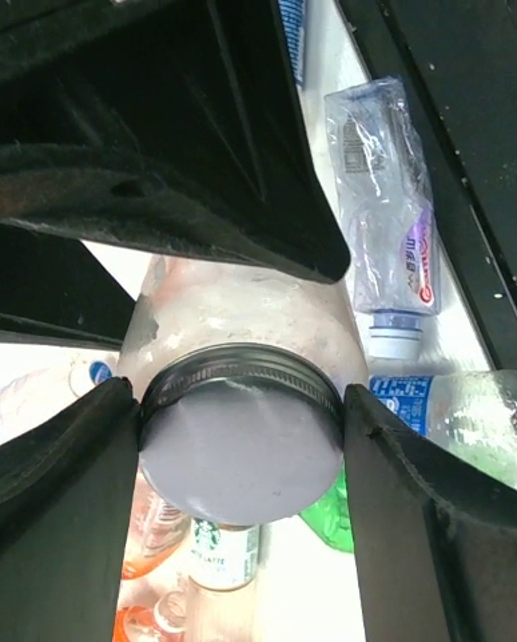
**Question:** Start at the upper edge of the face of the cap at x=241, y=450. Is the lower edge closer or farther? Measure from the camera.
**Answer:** farther

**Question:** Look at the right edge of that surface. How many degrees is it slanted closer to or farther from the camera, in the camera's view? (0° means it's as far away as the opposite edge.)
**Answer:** 0 deg

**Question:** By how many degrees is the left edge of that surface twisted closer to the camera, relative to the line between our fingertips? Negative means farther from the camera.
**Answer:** 2

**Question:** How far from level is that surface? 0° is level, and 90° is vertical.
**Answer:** 39 deg

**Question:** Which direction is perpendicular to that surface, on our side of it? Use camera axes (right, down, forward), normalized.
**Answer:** (0.02, 0.48, -0.88)

